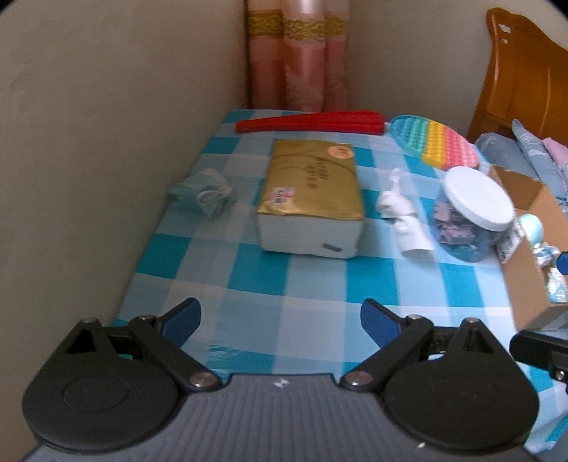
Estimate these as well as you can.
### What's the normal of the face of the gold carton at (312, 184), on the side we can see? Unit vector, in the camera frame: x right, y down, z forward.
x=0.00, y=-0.65, z=-0.76

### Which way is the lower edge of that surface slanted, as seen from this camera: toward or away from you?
toward me

